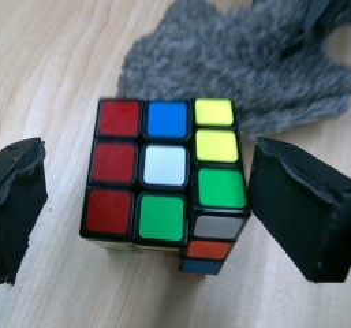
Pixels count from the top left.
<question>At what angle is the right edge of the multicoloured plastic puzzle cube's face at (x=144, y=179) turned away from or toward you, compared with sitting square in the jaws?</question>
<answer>5° toward.</answer>
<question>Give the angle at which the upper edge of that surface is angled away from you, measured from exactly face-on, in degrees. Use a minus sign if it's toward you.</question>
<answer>20</answer>
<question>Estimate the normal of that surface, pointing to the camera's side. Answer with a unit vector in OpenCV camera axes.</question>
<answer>[0.07, -0.39, -0.92]</answer>
